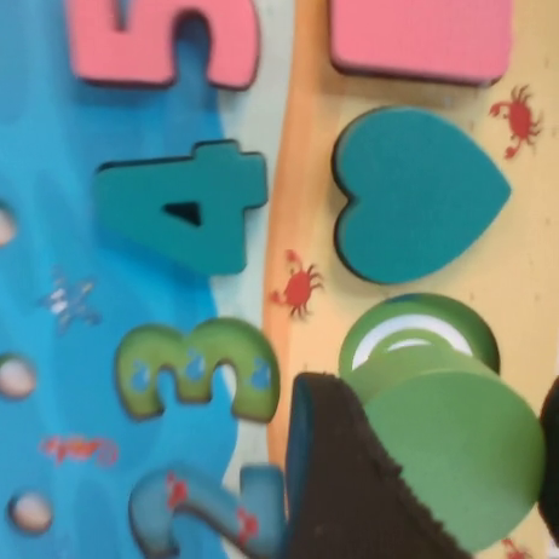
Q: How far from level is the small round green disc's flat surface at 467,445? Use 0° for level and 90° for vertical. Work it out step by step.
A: Normal (right, down, forward): (0.07, 0.23, -0.97)
Up: (-0.03, 0.25, -0.97)
Result: 6 deg.
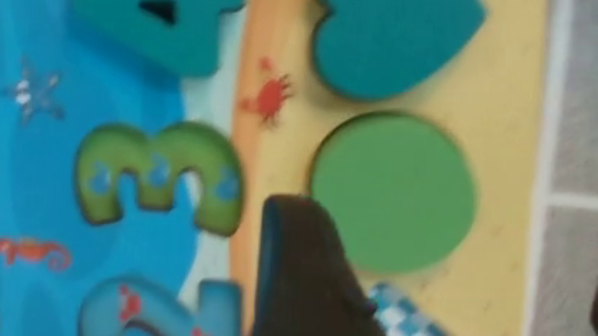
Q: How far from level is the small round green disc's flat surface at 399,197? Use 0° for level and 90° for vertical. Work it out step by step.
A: Normal (right, down, forward): (0.01, 0.22, -0.98)
Up: (-0.01, 0.26, -0.97)
Result: 3 deg.
